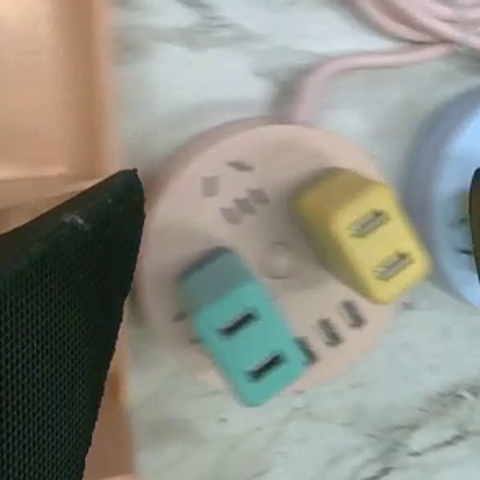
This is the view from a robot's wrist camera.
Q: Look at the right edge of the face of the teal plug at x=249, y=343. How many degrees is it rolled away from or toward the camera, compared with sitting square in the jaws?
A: 20° away from the camera
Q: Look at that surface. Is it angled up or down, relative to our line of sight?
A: down
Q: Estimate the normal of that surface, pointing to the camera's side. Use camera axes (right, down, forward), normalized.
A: [0.22, 0.25, -0.94]
